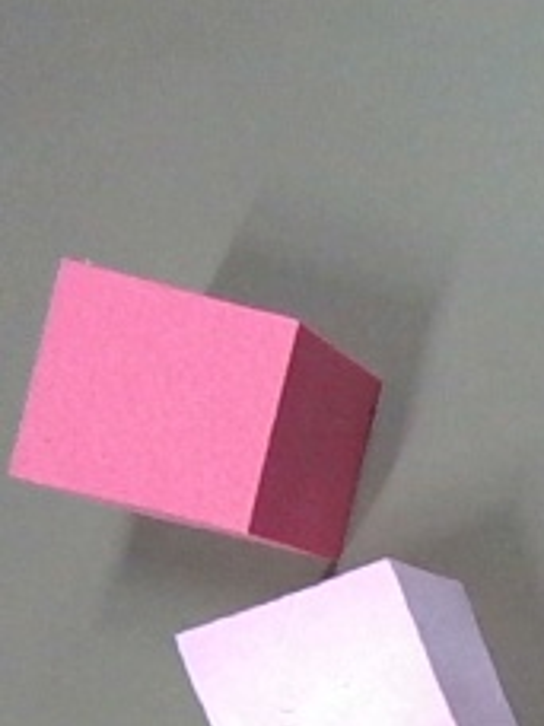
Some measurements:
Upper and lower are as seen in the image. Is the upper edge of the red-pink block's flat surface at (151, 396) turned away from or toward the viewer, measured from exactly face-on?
away from the viewer
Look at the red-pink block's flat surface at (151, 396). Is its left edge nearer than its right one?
no
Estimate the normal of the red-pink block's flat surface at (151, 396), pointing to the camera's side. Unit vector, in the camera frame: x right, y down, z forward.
x=-0.41, y=-0.23, z=-0.88
